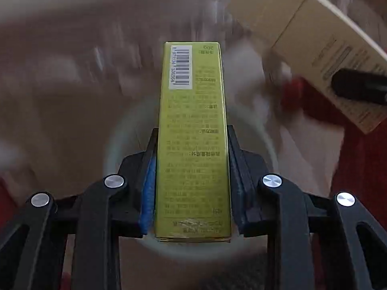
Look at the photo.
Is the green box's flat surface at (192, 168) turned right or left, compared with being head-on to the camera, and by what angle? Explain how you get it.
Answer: Normal (right, down, forward): (-0.03, -0.32, -0.95)
Result: 2 degrees left
